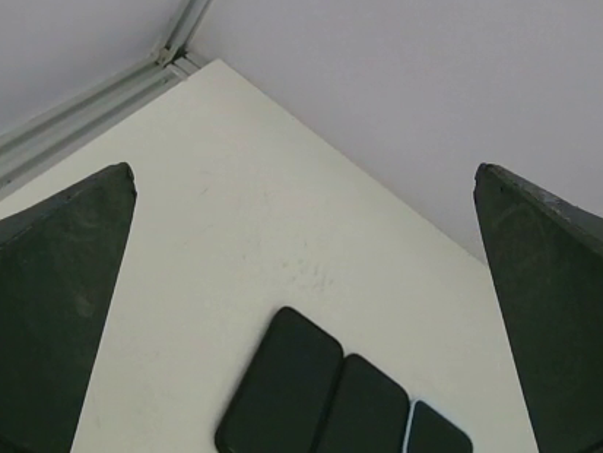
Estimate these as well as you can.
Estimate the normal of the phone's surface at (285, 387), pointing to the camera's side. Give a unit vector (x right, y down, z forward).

x=0.49, y=-0.59, z=-0.64

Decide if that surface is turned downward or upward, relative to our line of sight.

Up

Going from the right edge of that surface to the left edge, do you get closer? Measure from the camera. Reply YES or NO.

YES

